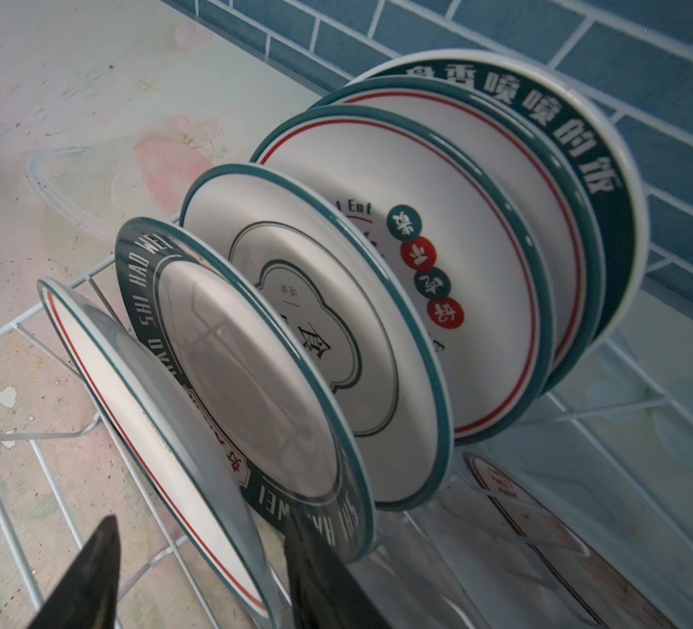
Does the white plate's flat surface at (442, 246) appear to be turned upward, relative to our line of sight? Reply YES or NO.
NO
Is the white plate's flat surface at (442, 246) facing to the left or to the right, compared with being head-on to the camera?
left
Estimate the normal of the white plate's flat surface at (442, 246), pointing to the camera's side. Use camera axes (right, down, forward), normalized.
(-0.46, 0.43, -0.77)
